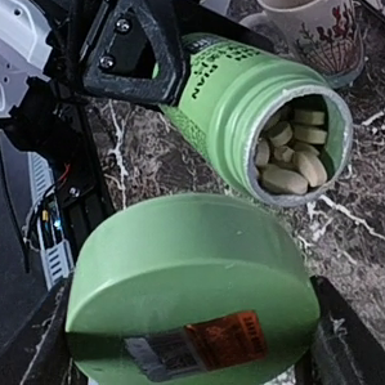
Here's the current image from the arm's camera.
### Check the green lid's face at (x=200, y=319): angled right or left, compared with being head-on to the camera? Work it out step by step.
Normal (right, down, forward): [0.09, 0.56, -0.82]
Result: right

